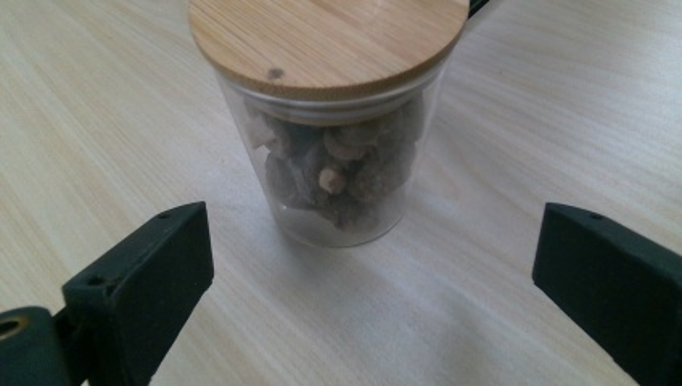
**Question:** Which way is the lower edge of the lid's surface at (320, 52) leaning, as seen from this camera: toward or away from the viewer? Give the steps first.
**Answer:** Normal (right, down, forward): (-0.01, -0.50, -0.87)
Result: Toward.

